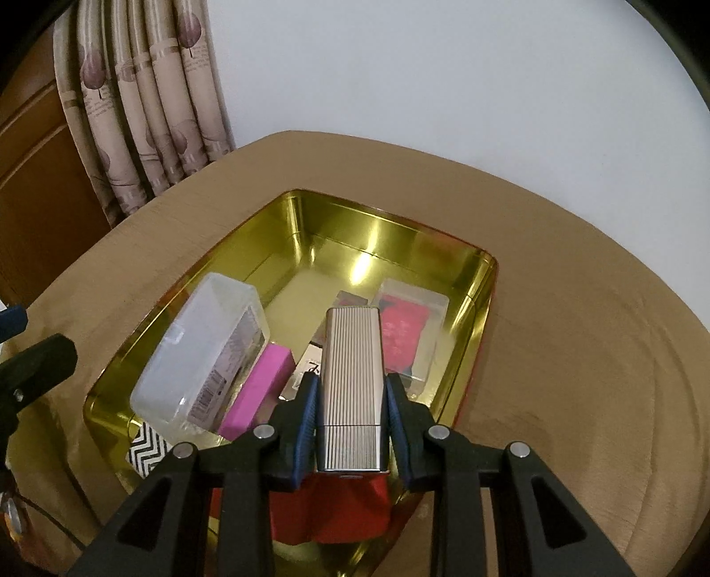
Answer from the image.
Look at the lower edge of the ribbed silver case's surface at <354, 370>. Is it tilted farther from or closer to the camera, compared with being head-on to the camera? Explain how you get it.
Normal (right, down, forward): [-0.03, -0.71, -0.71]
Result: closer to the camera
